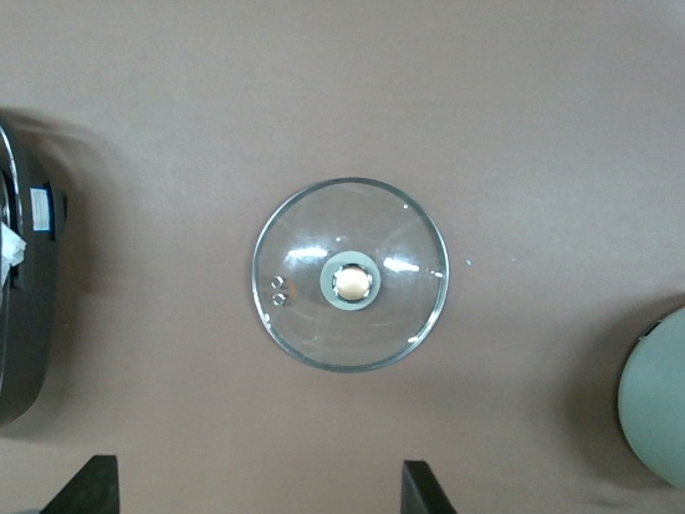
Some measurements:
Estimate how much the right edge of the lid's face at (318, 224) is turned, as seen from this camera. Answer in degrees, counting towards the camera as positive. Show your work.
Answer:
Normal (right, down, forward): (0.08, 0.06, -1.00)
Result: -2
